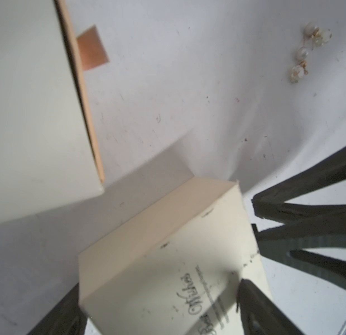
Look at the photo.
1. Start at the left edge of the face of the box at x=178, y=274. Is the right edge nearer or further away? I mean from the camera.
further away
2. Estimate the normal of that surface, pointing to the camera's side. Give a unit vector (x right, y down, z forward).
(0.44, 0.05, -0.89)
